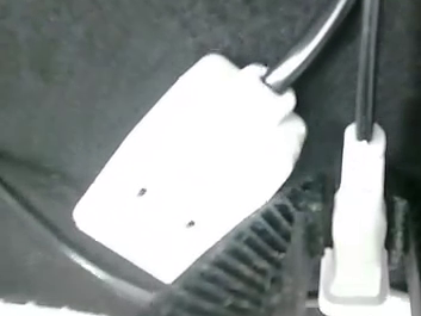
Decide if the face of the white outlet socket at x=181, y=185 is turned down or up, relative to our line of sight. Down.
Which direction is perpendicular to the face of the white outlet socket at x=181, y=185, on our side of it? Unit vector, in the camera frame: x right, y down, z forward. [-0.28, 0.41, -0.87]
